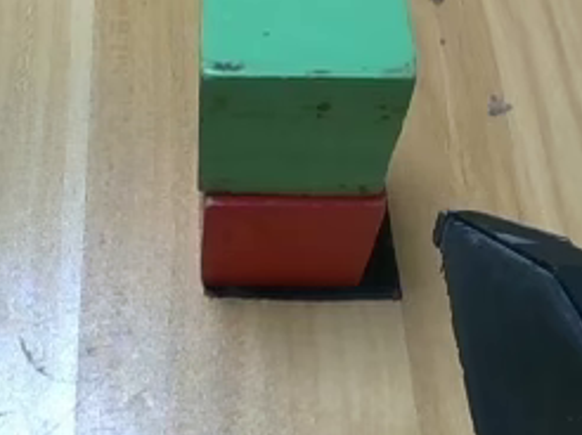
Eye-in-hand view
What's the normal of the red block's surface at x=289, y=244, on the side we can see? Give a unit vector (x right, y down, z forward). [0.06, 0.83, -0.55]
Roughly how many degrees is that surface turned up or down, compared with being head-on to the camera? down by 58°
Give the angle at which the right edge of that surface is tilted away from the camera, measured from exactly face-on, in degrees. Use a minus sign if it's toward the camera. 6
